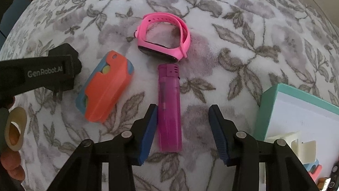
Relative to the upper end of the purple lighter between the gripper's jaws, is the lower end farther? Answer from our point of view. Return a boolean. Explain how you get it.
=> Ends: lower (x=171, y=152); upper (x=168, y=63)
Axis, upper to lower (right, down, forward): x=0.02, y=0.97, z=-0.23
Result: false
